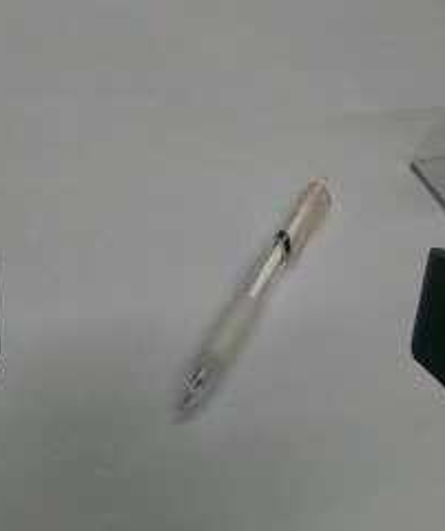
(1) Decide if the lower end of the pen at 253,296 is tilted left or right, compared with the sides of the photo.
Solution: Left.
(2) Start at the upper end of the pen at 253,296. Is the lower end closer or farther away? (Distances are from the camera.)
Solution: Closer.
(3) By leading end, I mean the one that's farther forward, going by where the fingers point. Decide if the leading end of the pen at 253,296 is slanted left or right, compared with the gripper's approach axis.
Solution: Right.
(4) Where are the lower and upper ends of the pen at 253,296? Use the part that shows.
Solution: 178,408 and 329,180
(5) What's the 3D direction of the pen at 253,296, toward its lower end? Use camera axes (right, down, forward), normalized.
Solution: x=-0.48, y=0.65, z=-0.59
